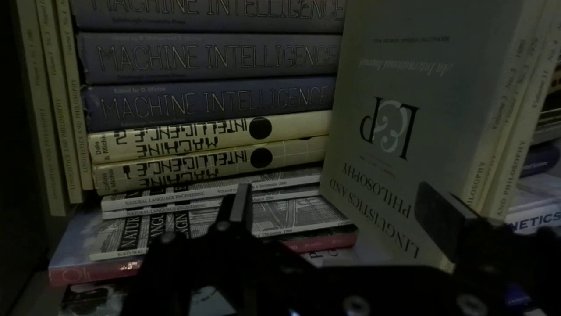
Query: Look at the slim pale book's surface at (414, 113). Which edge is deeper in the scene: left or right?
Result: the left edge
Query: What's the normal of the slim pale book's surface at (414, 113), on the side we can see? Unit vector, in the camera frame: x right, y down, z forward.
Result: x=-0.94, y=0.04, z=-0.34
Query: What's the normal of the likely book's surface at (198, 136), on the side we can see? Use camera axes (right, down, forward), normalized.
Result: x=0.32, y=0.26, z=-0.91
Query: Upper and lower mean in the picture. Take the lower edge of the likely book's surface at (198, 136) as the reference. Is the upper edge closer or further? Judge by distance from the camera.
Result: closer
